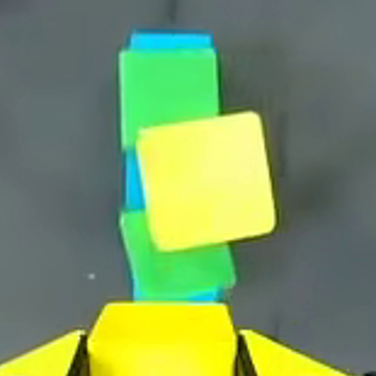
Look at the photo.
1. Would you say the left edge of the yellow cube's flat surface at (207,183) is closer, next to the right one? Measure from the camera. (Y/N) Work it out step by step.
Normal (right, down, forward): (0.11, 0.02, -0.99)
Result: Y
